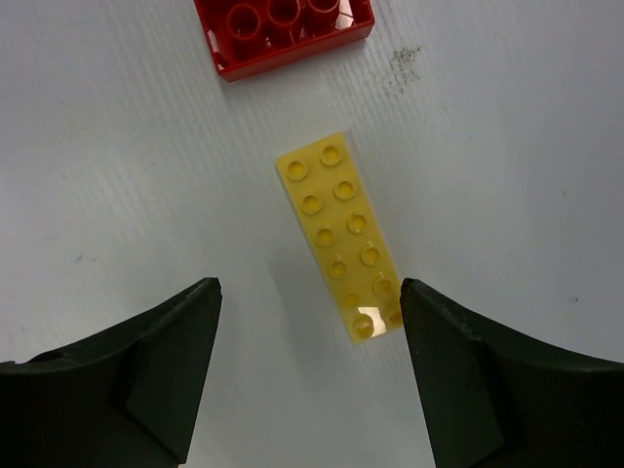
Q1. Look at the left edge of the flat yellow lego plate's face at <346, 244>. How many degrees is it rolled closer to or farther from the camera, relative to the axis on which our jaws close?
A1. 0°

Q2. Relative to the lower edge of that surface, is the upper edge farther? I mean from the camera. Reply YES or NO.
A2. NO

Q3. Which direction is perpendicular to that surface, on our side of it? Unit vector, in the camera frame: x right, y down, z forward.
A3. x=-0.01, y=0.19, z=-0.98

